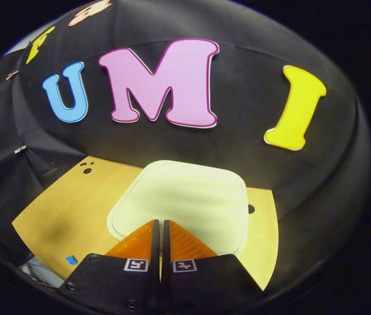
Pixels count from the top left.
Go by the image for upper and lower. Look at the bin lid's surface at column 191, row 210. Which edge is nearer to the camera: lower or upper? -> Lower.
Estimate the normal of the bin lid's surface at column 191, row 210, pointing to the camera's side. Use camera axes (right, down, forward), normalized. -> [0.06, -0.86, -0.50]
